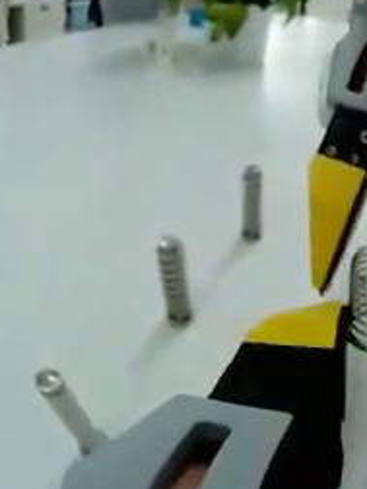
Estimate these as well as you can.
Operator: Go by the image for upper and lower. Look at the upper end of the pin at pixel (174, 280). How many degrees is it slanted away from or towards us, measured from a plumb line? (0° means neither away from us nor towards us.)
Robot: away from us by 1°
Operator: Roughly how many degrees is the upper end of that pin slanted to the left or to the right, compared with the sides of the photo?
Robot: to the left by 8°
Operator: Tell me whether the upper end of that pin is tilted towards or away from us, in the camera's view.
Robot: towards us
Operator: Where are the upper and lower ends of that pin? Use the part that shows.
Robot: (168, 235) and (181, 325)
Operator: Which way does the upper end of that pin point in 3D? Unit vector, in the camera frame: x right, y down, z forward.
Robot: (-0.05, -0.81, -0.58)
